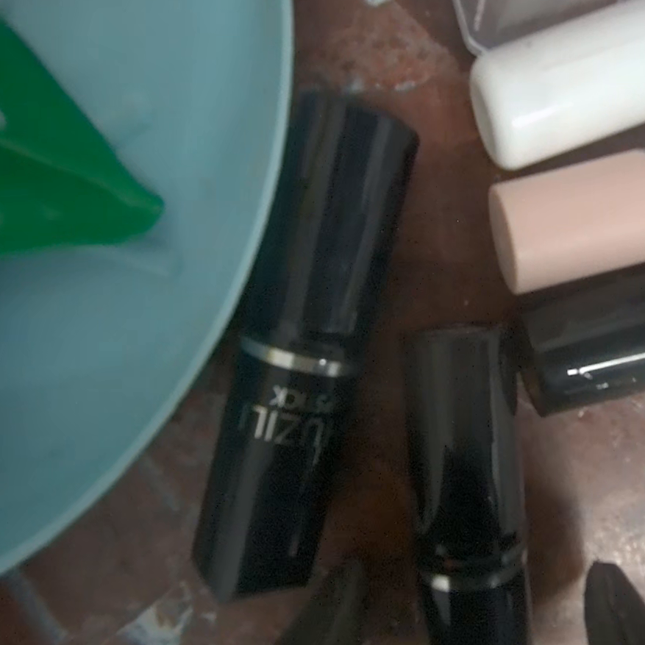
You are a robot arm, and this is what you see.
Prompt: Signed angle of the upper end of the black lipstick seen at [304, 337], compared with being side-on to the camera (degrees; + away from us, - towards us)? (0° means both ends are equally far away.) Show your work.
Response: Ends: upper [363, 103]; lower [239, 600]
Axis, lower to upper (right, down, forward): (0.24, -0.97, -0.08)
Result: -8

